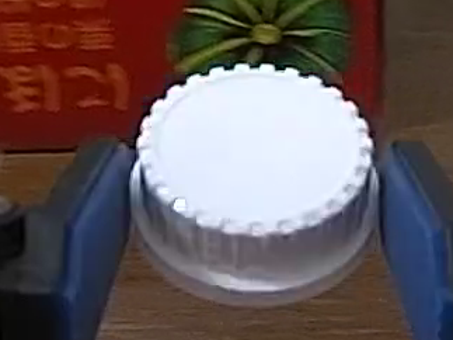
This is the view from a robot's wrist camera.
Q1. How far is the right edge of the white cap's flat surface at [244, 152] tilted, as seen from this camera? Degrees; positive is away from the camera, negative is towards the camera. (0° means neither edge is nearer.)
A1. -1

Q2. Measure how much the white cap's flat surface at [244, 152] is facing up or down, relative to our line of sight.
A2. 48 degrees up

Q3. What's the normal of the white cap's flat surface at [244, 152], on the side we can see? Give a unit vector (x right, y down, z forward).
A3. x=-0.02, y=-0.74, z=-0.68

